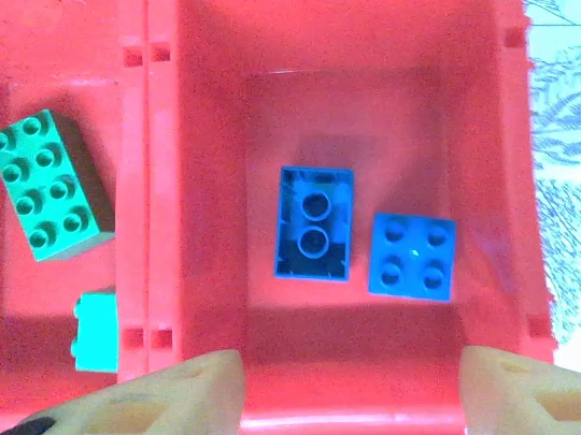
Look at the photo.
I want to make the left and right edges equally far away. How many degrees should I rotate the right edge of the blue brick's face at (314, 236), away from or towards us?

turn it 8° away from us

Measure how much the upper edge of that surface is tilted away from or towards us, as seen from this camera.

1° away

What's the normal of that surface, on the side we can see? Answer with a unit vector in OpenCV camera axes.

[-0.19, -0.06, -0.98]

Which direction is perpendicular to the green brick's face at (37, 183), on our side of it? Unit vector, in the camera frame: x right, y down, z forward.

[-0.14, -0.06, -0.99]

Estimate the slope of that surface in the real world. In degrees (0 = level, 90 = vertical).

1°

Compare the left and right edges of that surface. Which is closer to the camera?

right

